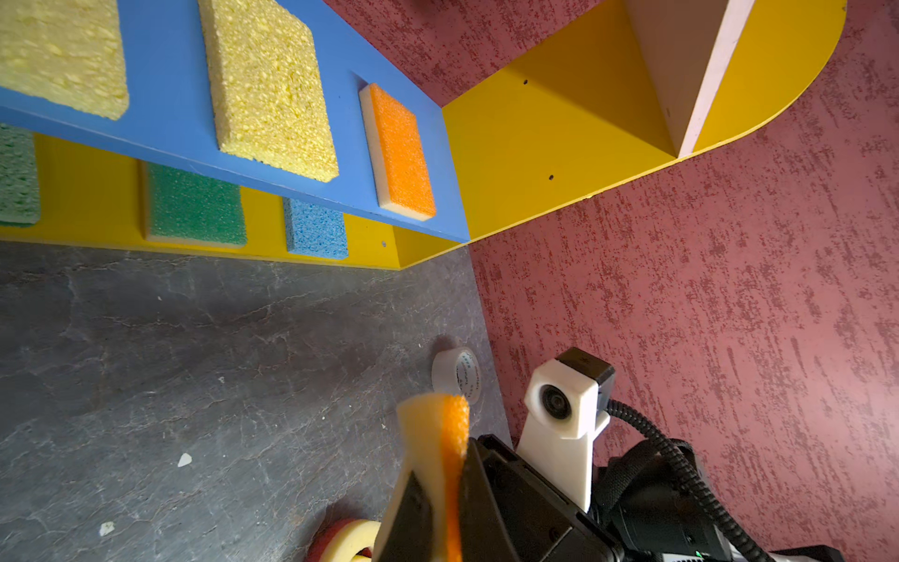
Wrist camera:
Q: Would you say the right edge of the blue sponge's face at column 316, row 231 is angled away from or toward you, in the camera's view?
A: away
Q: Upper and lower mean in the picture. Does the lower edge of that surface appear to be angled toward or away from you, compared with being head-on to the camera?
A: toward
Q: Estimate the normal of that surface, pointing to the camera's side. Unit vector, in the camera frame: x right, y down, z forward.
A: (0.83, -0.24, -0.50)
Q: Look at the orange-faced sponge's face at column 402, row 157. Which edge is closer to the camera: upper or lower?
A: lower
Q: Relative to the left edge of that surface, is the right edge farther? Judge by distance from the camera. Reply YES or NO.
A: YES
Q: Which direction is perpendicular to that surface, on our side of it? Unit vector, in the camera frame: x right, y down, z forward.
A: (0.82, -0.26, -0.51)
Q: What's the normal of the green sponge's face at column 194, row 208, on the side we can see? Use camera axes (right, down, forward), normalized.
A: (0.82, -0.24, -0.52)
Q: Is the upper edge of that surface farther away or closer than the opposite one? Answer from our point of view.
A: farther away
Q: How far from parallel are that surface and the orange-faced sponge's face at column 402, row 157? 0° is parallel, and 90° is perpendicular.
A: 1 degree
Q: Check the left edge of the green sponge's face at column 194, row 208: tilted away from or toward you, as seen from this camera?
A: toward
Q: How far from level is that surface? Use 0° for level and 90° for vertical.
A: 2 degrees
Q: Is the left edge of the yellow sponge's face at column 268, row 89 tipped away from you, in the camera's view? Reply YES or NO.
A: NO
